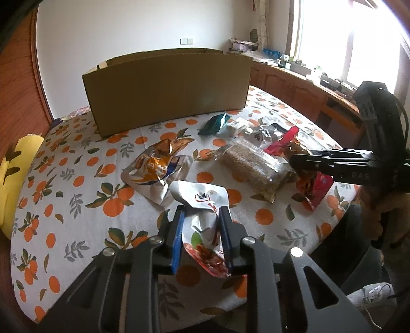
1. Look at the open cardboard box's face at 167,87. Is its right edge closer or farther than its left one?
Farther.
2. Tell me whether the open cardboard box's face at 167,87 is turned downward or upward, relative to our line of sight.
Downward.
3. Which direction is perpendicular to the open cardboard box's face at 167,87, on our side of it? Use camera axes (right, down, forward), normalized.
(0.41, 0.70, -0.59)
